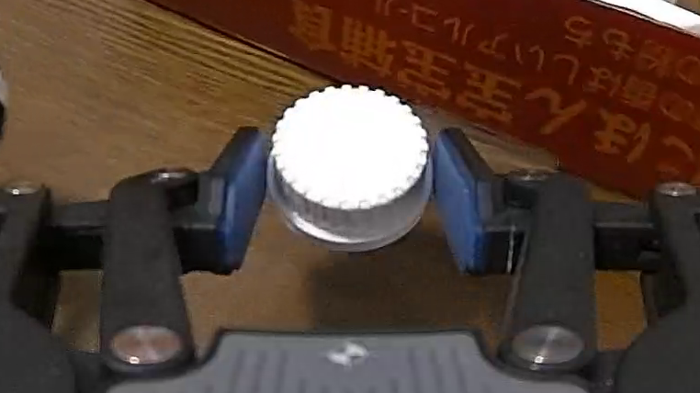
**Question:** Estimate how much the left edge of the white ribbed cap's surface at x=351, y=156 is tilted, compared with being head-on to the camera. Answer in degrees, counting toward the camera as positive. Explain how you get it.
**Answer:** Normal (right, down, forward): [-0.03, -0.60, -0.80]
Result: -2

